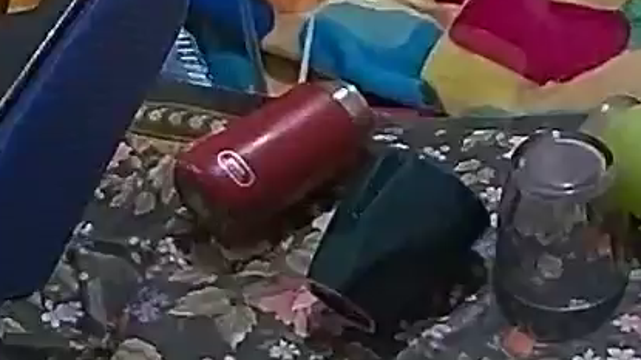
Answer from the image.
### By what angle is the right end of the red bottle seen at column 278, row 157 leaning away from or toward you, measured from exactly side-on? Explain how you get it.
Ends: right column 365, row 101; left column 190, row 210
Axis, left to right (right, down, forward): (0.72, -0.52, 0.45)
Result: Away by 26°.

